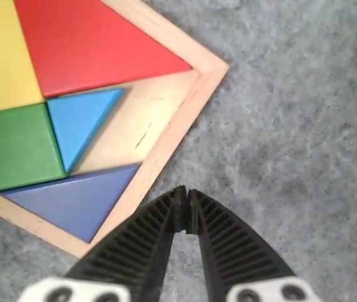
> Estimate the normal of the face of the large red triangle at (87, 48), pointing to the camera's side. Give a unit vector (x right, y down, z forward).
(-0.04, 0.19, -0.98)
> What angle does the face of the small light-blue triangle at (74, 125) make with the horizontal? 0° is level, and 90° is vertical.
0 degrees
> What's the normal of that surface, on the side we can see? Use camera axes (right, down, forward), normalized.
(-0.04, 0.18, -0.98)
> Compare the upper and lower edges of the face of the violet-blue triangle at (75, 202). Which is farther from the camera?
lower
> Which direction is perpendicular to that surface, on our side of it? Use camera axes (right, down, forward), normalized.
(-0.03, 0.18, -0.98)
